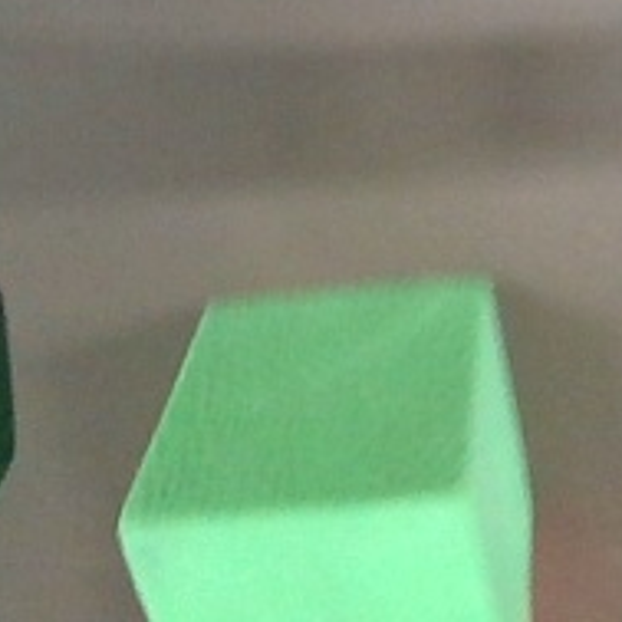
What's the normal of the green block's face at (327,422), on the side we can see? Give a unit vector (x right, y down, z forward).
(-0.21, -0.81, -0.54)
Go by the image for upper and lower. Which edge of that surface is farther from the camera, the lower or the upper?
the upper edge
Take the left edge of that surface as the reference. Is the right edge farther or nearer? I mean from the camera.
nearer
